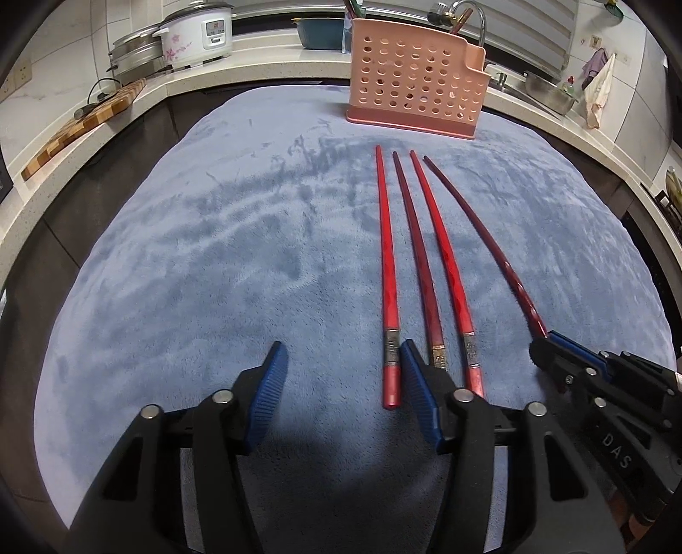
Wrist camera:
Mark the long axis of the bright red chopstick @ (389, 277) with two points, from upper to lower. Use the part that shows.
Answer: (377, 145) and (391, 409)
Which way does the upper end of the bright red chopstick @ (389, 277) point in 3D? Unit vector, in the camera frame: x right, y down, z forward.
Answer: (0.06, -0.81, 0.58)
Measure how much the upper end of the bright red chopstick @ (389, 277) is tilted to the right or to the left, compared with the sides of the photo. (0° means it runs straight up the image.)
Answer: 3° to the left
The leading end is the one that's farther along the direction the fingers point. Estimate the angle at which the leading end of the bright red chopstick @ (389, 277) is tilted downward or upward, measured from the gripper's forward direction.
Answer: 39° upward
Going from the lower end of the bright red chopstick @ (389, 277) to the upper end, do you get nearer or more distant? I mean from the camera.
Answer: more distant
